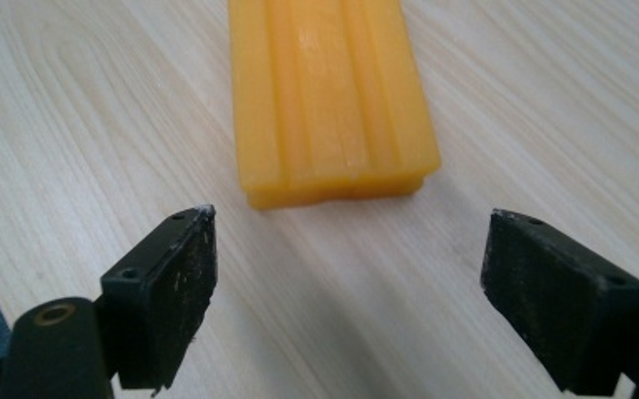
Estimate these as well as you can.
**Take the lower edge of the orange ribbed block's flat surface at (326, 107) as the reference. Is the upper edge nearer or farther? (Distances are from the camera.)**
Farther

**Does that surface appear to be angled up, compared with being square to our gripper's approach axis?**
Yes

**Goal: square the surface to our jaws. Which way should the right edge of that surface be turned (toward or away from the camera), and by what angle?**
Turn it 2° toward the camera

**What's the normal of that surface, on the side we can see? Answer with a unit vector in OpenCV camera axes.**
[0.06, -0.29, -0.96]

